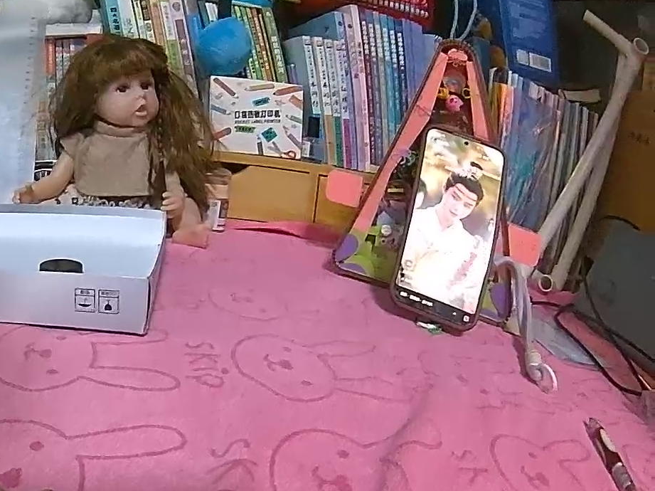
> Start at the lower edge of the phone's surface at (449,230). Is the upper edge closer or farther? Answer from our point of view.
Farther.
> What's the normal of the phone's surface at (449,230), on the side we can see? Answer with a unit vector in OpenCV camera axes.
(-0.08, -0.26, -0.96)
